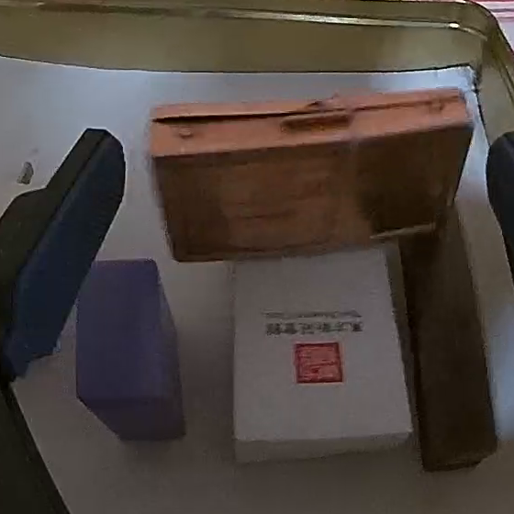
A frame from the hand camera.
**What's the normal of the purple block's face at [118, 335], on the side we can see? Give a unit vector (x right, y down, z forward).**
[0.03, -0.52, -0.86]

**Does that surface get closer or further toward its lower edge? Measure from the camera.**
Closer.

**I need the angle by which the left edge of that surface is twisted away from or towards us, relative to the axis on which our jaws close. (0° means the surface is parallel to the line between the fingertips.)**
5° towards.

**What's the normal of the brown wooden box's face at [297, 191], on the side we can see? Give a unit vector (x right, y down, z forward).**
[0.10, 0.84, -0.54]

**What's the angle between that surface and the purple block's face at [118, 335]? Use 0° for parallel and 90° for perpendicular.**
88°.

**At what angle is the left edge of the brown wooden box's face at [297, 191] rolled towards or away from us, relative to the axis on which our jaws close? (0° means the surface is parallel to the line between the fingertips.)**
9° towards.

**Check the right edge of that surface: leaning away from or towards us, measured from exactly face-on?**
Away.

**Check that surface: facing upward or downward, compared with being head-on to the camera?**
Down.

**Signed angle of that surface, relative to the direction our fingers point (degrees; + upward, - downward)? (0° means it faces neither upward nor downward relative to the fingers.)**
-15

